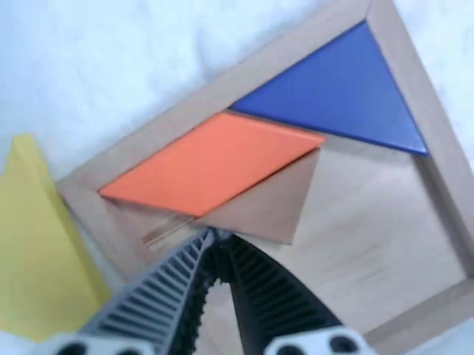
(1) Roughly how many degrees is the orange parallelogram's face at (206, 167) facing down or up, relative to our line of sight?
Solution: Down by 18 deg
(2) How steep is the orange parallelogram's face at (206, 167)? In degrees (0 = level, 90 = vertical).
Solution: 4 deg
